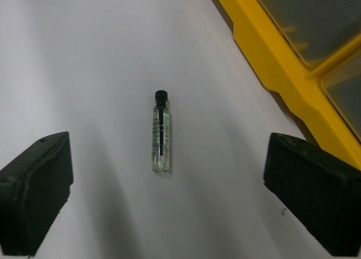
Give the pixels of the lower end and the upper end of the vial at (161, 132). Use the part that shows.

(160, 174) and (161, 91)

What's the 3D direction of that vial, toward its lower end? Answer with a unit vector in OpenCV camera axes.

x=0.02, y=0.95, z=-0.30

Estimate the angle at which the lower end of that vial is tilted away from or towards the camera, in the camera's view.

17 degrees towards the camera.

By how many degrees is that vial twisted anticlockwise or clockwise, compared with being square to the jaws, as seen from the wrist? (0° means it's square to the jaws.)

2 degrees clockwise.

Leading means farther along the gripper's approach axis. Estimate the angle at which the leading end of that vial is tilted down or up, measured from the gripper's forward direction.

55 degrees up.

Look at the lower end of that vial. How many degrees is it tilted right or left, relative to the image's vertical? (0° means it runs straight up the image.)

1 degree left.

